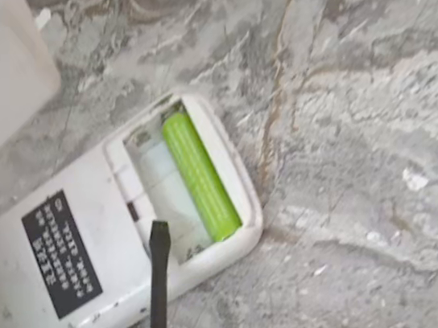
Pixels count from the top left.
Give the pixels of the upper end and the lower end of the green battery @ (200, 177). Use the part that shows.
(171, 114) and (228, 237)
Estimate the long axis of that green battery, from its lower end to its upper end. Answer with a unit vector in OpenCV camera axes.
[-0.44, -0.79, 0.42]
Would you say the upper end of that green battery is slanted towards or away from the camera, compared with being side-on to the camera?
Away.
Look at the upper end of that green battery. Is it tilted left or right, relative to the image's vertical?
Left.
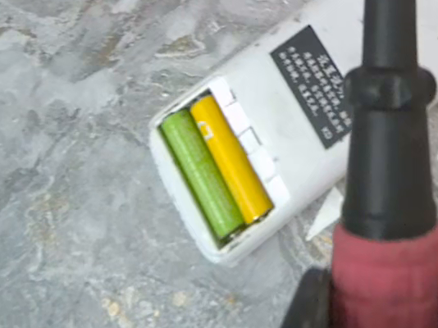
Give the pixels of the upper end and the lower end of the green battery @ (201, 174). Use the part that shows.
(172, 114) and (232, 235)
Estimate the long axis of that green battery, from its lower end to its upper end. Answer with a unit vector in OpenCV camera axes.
[-0.49, -0.85, 0.19]
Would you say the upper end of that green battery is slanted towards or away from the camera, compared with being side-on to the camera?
Away.
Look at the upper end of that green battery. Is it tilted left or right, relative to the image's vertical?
Left.
